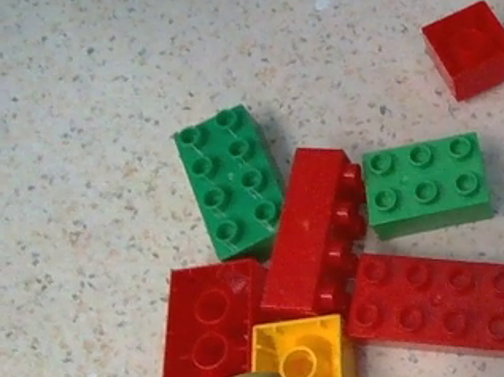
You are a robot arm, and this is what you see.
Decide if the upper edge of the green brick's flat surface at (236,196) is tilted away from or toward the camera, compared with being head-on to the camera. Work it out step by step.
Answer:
Normal (right, down, forward): [-0.37, -0.41, -0.83]
Result: away from the camera
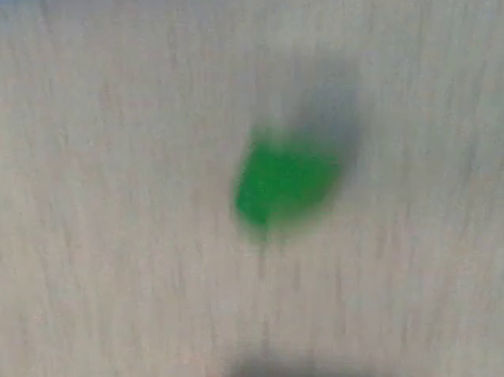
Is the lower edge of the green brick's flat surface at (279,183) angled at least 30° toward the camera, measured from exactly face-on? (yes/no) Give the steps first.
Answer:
Normal (right, down, forward): [-0.21, -0.24, -0.95]
Result: no
